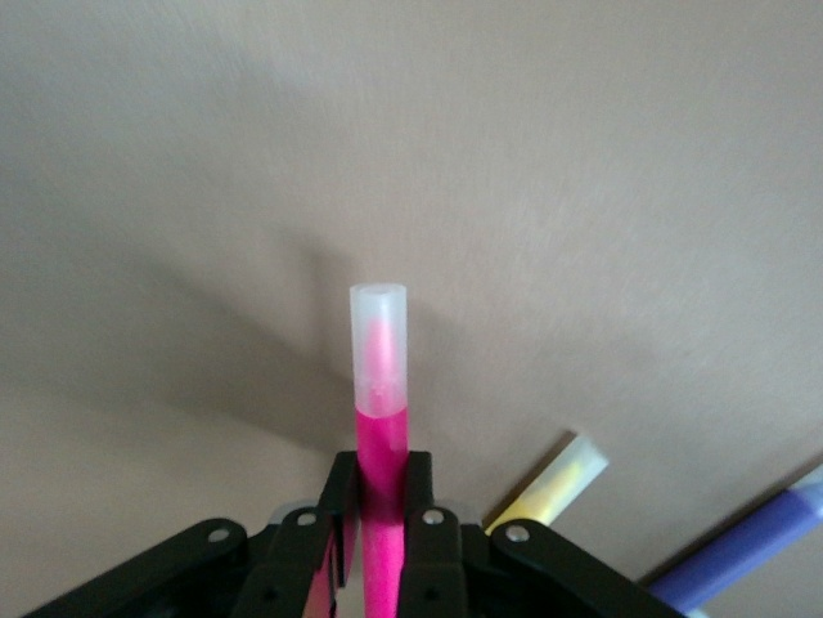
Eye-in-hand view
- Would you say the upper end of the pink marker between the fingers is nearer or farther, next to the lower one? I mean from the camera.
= Nearer
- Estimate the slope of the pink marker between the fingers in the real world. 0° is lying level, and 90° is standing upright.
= 2 degrees
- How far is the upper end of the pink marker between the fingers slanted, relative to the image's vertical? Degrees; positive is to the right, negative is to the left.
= 0
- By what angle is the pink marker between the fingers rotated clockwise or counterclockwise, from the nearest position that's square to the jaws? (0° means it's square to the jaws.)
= Clockwise by 2 degrees
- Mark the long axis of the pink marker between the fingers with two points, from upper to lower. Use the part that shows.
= (382,285) and (384,617)
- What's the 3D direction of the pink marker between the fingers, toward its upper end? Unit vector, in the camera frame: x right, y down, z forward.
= x=0.01, y=-0.97, z=-0.26
